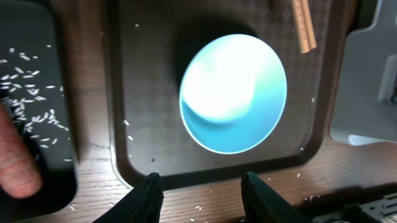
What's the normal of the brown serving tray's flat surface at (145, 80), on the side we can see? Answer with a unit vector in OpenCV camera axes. x=0.33, y=0.21, z=-0.92
